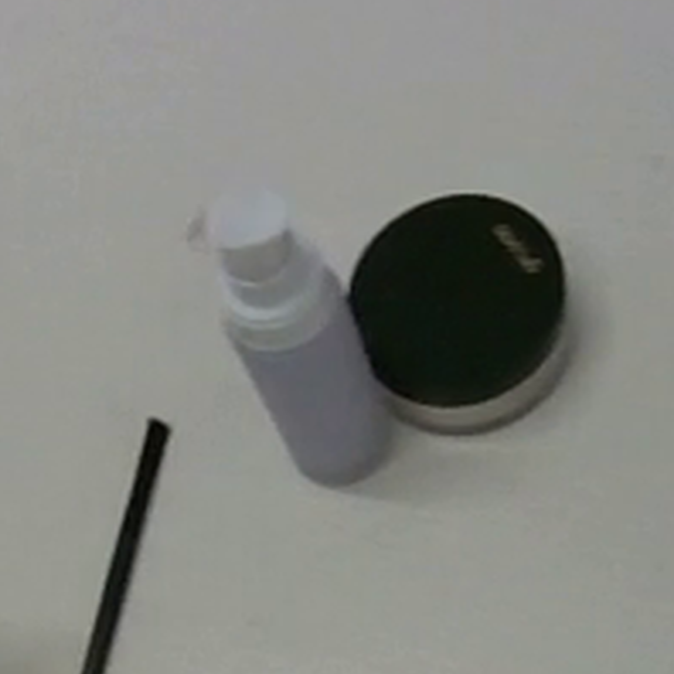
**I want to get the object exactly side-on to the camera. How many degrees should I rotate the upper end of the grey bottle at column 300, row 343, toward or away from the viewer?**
Turn it away from the viewer by 52 deg

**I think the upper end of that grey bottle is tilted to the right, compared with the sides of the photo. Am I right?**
No

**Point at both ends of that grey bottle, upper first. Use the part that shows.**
column 238, row 199 and column 359, row 480

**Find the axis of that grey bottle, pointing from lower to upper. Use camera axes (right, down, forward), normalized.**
(-0.23, -0.57, -0.79)

